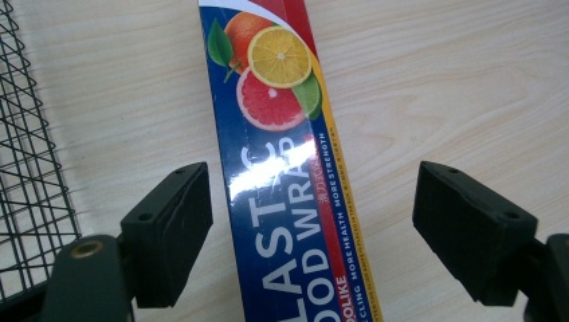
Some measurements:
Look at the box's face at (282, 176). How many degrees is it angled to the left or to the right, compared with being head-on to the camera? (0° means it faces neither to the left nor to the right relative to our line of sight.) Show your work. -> Normal (right, down, forward): [0.10, -0.26, -0.96]
Result: to the right by 5 degrees
